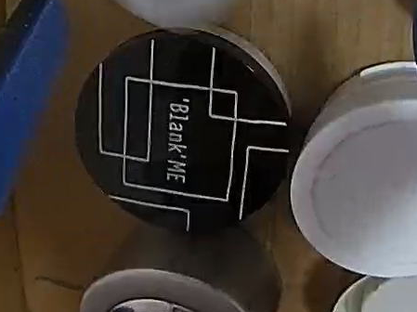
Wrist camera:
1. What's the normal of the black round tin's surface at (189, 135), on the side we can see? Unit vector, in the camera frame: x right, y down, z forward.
(-0.19, 0.42, -0.89)
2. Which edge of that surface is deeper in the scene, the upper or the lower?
lower
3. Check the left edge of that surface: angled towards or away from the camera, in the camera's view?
away
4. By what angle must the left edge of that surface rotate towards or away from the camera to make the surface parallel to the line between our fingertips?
turn it 8 degrees towards the camera
